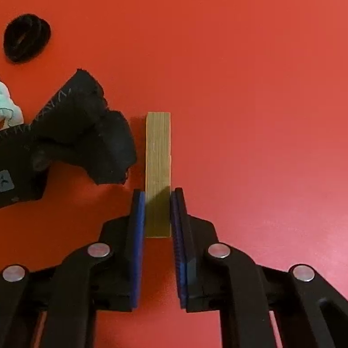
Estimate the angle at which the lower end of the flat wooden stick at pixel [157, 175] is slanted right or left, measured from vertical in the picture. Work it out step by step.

Ends: lower [156, 237]; upper [159, 112]
Result: Left by 1 degree.

